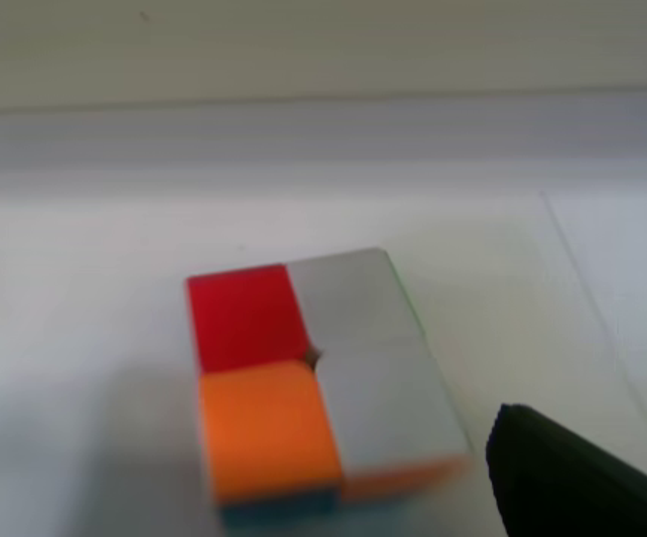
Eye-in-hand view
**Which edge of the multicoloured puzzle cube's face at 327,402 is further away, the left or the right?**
The right edge.

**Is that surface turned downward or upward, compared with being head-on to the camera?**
Upward.

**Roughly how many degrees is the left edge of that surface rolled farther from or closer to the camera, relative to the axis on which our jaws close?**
Farther from the camera by 3°.

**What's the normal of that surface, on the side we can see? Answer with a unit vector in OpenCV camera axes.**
x=0.16, y=-0.59, z=-0.79

